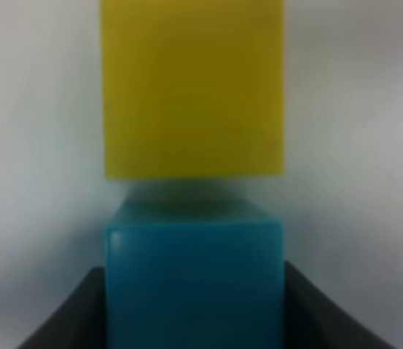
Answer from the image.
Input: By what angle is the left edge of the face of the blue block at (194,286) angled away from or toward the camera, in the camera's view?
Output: 5 deg toward
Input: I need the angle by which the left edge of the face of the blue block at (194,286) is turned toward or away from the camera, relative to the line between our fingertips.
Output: 0 deg
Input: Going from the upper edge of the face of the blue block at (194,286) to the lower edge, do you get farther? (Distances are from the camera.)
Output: yes
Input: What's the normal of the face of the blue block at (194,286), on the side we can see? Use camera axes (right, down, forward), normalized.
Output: [0.11, 0.09, -0.99]
